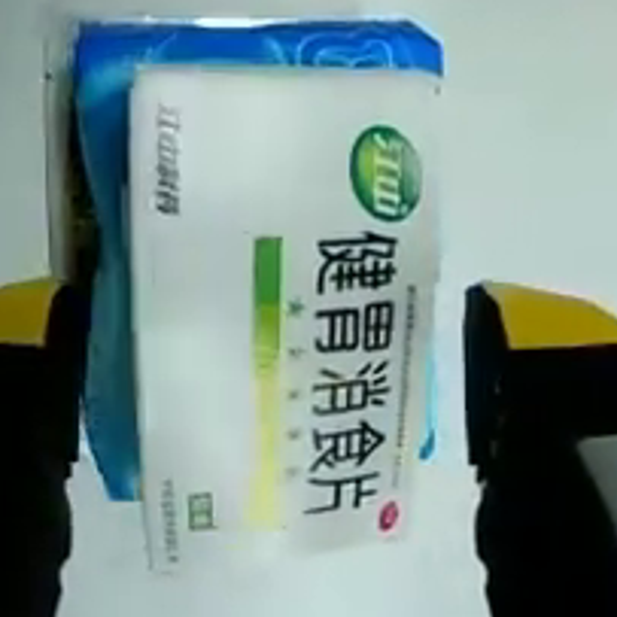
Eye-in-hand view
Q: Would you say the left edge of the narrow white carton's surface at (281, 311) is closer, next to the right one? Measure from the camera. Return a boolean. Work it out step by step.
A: Normal (right, down, forward): [0.28, 0.33, -0.90]
Result: True
